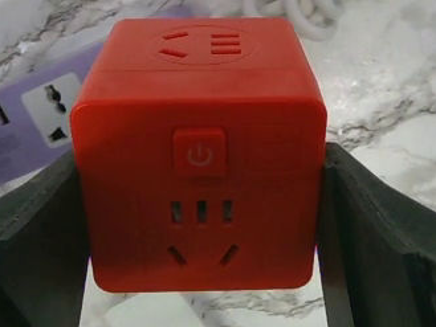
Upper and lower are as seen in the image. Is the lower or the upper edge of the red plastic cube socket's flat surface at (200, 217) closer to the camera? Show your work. Normal (right, down, forward): [0.03, 0.52, -0.85]
Result: the upper edge
